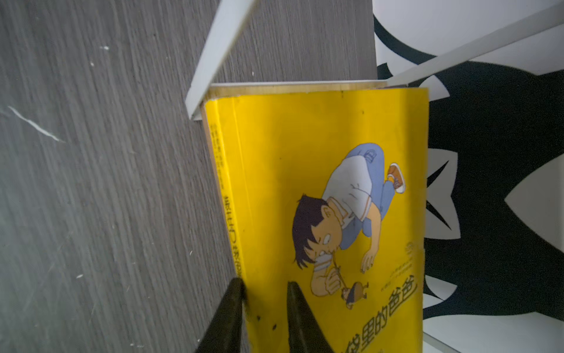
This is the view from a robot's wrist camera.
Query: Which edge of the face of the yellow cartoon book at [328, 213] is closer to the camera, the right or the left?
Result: left
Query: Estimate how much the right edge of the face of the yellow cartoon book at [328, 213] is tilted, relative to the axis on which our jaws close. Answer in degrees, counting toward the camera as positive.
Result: -26
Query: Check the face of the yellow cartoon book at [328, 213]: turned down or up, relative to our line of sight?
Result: down
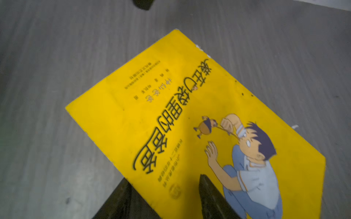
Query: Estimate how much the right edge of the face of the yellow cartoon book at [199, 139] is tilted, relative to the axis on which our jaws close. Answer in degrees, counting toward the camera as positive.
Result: -11
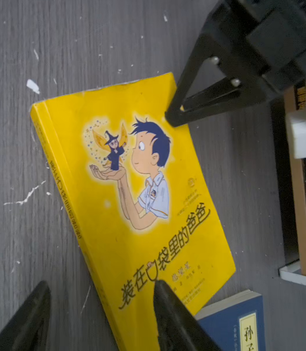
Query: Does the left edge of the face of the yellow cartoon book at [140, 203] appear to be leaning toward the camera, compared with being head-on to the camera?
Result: yes
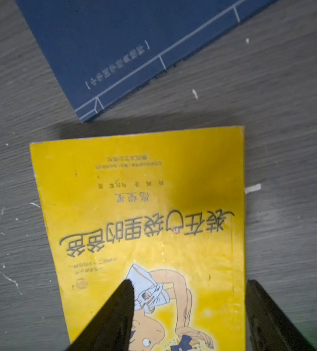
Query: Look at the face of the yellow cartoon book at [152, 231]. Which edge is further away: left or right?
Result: left
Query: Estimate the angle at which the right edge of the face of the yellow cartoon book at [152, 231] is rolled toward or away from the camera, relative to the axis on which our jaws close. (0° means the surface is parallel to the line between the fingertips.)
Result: toward by 8°
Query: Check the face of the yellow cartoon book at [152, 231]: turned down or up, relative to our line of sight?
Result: down
